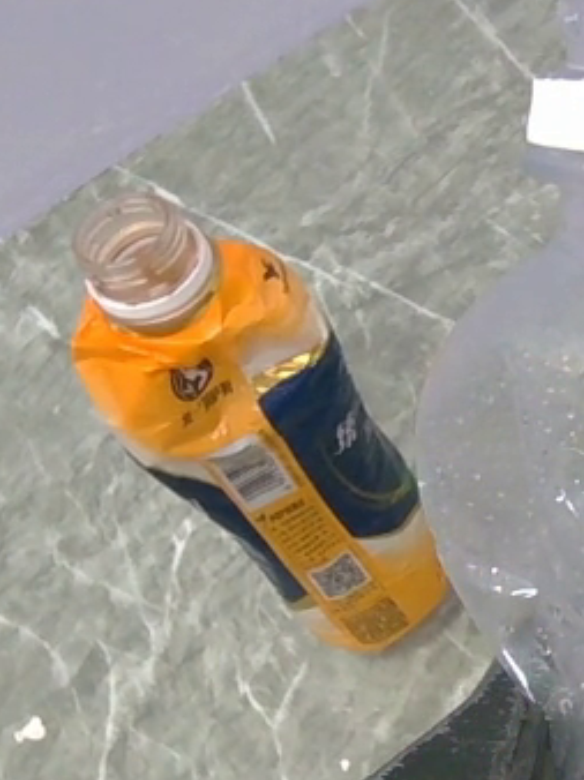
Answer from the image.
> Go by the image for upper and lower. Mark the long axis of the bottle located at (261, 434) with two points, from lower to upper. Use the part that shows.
(405, 634) and (98, 206)
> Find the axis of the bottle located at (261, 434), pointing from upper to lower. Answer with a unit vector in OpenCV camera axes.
(0.39, 0.65, 0.65)
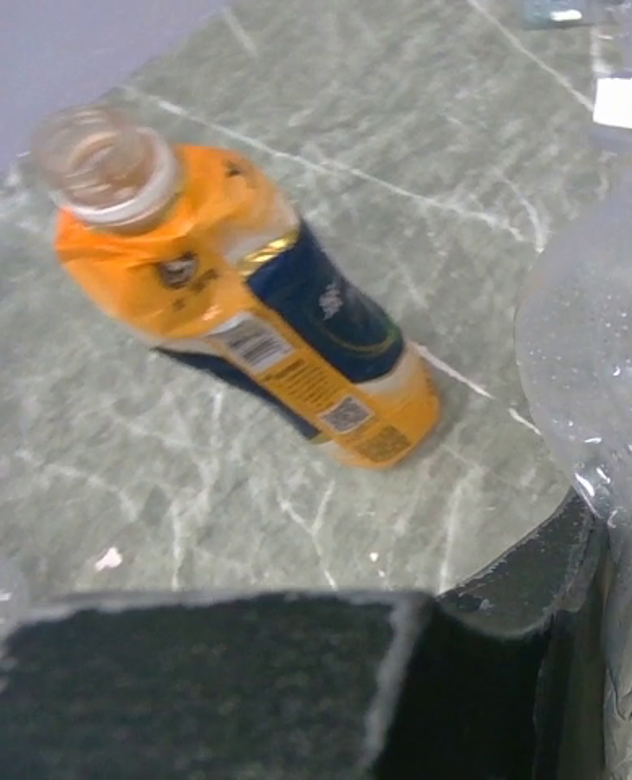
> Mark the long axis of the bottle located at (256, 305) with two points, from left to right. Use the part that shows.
(42, 122) and (417, 445)
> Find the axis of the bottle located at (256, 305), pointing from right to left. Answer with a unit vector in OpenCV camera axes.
(-0.51, -0.45, -0.74)
